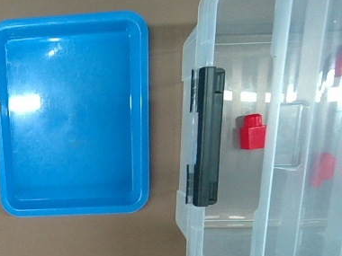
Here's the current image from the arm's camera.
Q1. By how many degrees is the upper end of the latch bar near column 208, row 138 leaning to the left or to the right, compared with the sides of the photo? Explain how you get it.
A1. Ends: upper column 213, row 66; lower column 203, row 207
Result: 4° right

